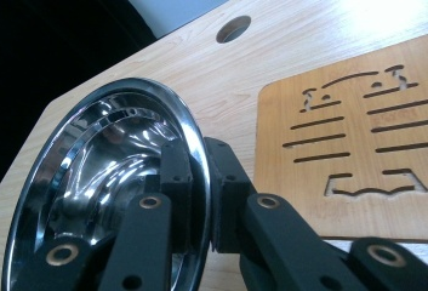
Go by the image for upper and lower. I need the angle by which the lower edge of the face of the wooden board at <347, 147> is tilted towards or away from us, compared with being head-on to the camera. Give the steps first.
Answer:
Normal (right, down, forward): (-0.49, -0.53, -0.69)
Result: towards by 32 degrees
